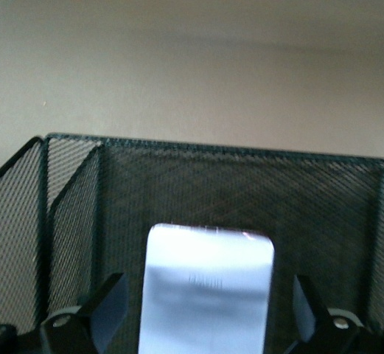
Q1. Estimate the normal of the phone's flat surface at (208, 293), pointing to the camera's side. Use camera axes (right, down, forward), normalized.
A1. [-0.18, 0.01, -0.98]

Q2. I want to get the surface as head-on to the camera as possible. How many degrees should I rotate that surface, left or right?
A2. Turn it 7° right

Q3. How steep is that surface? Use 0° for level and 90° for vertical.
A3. 1°

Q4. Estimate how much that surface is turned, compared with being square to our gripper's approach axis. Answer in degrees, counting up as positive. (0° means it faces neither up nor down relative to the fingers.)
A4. 6

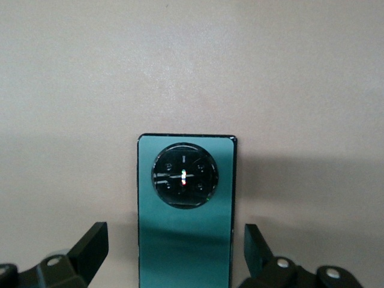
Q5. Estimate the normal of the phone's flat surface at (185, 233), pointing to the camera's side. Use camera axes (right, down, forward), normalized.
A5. [-0.12, 0.10, -0.99]

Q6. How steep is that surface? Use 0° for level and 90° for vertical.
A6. 1°

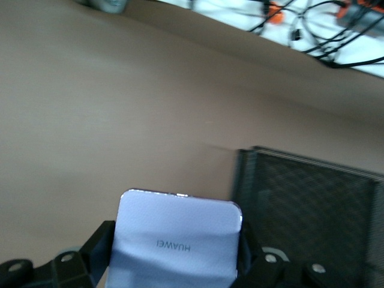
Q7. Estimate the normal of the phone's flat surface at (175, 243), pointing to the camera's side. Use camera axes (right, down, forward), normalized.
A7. [-0.04, -0.18, -0.98]

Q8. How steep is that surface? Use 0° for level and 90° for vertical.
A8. 10°

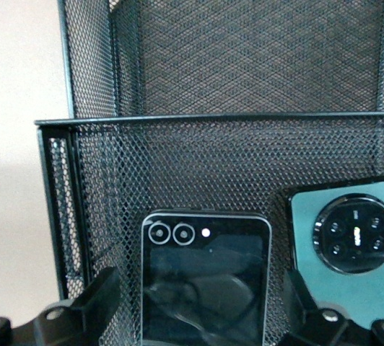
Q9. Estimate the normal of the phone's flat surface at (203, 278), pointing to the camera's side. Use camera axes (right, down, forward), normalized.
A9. [-0.11, 0.12, -0.99]

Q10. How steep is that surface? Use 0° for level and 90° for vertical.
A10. 0°

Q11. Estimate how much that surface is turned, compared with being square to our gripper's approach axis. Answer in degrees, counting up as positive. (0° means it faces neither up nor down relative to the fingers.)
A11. -1

